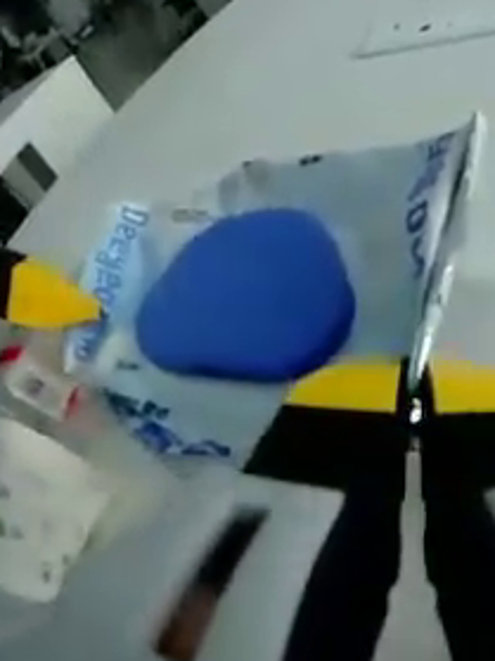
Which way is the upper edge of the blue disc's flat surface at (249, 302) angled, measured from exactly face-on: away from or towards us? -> away
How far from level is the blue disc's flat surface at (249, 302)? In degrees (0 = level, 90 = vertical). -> 8 degrees
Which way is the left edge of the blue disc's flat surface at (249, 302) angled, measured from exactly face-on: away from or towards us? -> away
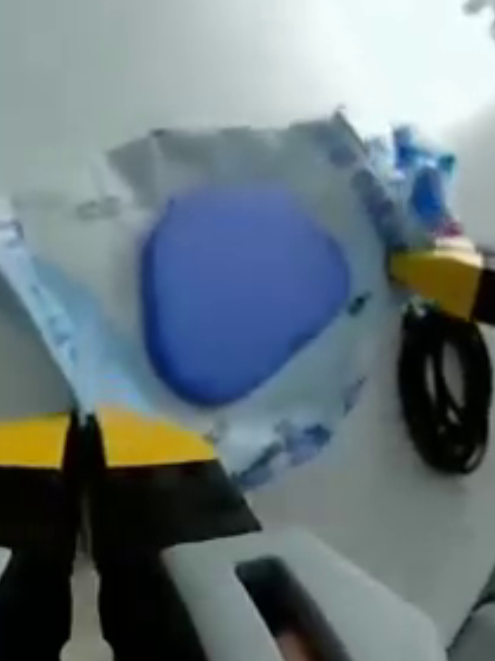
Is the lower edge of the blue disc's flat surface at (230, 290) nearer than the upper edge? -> yep
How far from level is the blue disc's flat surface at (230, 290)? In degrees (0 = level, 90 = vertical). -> 5 degrees
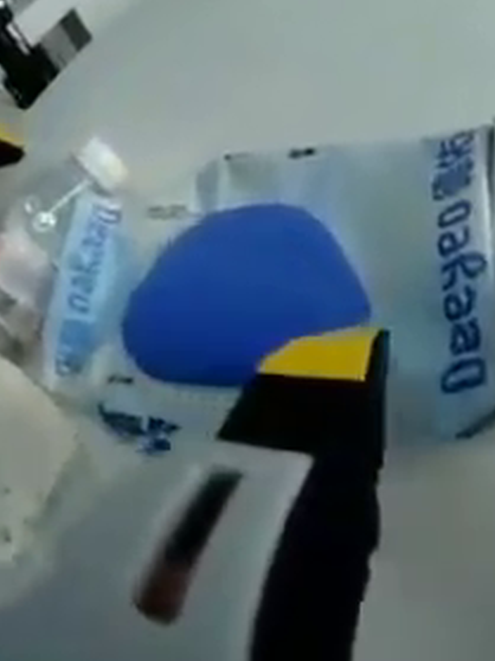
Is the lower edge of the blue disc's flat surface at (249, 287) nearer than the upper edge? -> yep
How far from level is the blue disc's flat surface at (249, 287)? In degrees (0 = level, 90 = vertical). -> 2 degrees
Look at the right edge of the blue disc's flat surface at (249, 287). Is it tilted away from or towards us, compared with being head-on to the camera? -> towards
